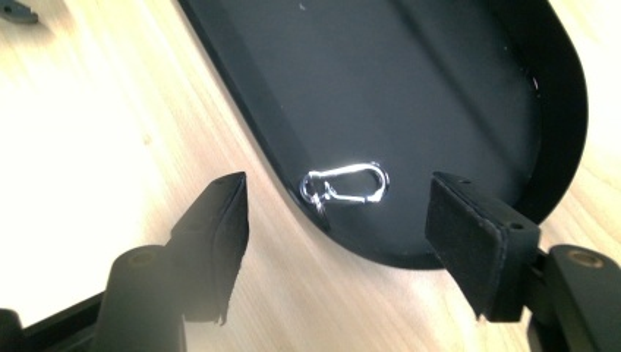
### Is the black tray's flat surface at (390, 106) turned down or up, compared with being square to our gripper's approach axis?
up

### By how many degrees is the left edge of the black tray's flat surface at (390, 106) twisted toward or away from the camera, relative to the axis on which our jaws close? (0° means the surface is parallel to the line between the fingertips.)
2° away

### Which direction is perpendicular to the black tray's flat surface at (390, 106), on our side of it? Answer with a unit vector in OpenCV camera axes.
x=-0.02, y=-0.05, z=-1.00

